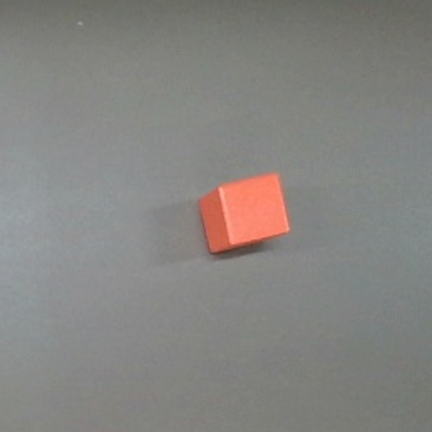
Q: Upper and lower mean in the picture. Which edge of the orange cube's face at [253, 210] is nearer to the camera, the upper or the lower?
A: lower
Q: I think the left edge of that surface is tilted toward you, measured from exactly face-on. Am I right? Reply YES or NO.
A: YES
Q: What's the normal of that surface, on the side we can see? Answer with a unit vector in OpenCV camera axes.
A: [0.31, -0.16, -0.94]
